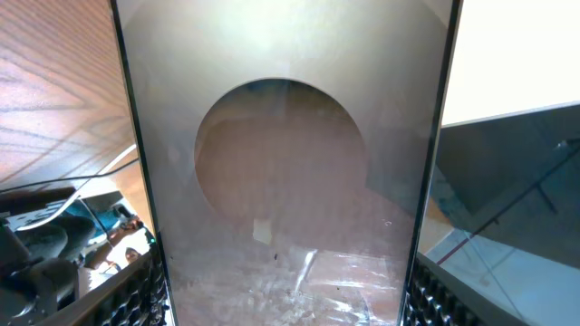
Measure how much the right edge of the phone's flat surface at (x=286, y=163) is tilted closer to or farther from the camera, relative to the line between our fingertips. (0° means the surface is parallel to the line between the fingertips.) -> 2 degrees closer.
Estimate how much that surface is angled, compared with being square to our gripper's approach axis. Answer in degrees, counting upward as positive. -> 8
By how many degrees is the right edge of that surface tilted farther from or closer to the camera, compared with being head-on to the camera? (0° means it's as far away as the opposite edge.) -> 3 degrees closer.
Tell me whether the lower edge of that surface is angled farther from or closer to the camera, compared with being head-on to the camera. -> Farther.
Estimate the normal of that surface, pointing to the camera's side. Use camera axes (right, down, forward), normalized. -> [-0.04, 0.31, -0.95]
